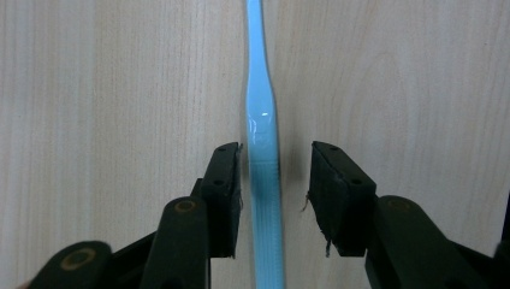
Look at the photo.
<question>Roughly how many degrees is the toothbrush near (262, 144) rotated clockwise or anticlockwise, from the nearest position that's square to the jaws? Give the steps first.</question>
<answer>Ends: upper (253, 0); lower (271, 288)
Axis, lower to upper (right, down, forward): (-0.06, -0.99, -0.11)
Fingers: (0.00, -0.30, 0.95)
Result: anticlockwise by 4 deg</answer>
